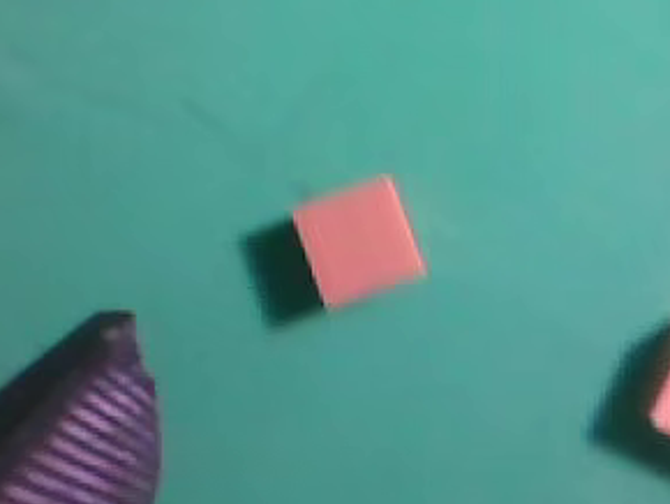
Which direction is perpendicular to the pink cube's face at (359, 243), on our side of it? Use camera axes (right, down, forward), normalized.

x=-0.10, y=-0.01, z=-1.00

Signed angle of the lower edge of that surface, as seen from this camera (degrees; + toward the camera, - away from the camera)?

1

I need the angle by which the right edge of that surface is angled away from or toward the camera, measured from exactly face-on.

Toward the camera by 4°

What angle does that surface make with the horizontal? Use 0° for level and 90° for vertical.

3°

